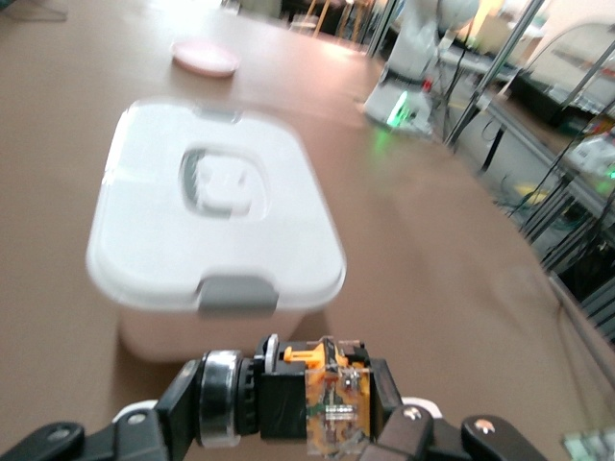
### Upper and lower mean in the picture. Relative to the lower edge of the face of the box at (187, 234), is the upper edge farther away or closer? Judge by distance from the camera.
farther away

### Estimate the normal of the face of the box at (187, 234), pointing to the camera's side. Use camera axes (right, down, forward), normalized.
(0.30, -0.71, -0.64)

